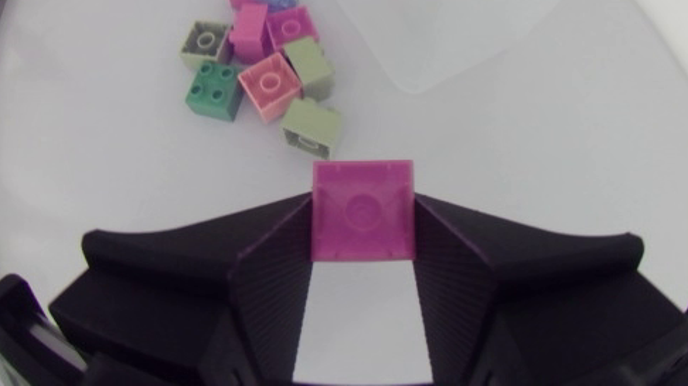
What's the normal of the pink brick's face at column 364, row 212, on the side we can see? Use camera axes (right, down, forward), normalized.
[-0.07, -0.10, -0.99]

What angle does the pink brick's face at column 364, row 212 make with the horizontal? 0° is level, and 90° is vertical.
9°

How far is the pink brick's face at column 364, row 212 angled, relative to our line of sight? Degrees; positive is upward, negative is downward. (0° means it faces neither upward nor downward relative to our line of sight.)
2

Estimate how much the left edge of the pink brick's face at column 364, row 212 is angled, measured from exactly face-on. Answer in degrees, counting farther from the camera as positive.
1

